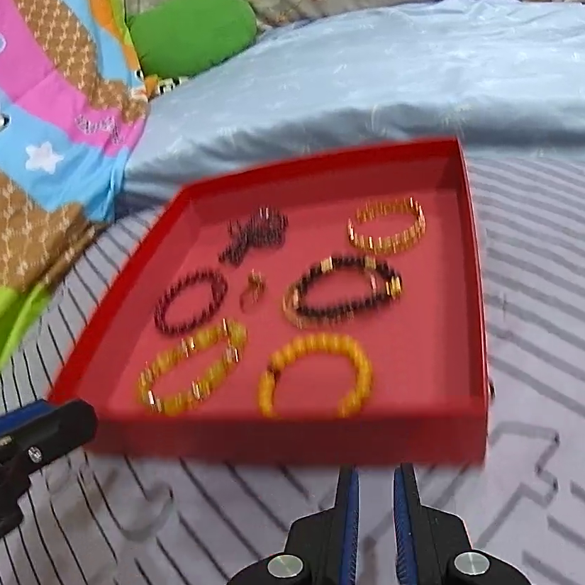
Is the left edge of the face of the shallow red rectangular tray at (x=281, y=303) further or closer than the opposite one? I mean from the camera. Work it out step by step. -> Normal (right, down, forward): (-0.31, -0.73, -0.61)
Result: Further
